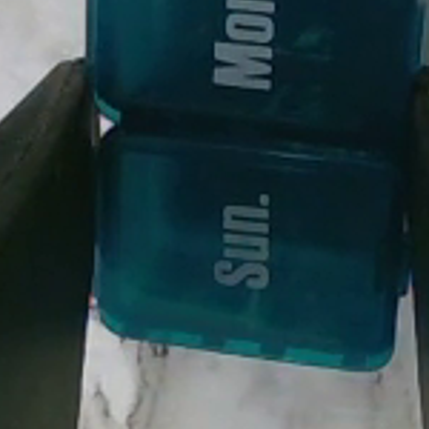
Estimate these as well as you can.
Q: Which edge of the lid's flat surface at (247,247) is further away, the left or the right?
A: left
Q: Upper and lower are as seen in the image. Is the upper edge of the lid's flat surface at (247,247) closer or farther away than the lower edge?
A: closer
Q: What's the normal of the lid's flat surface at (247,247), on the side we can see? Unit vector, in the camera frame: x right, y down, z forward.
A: (-0.24, 0.41, -0.88)
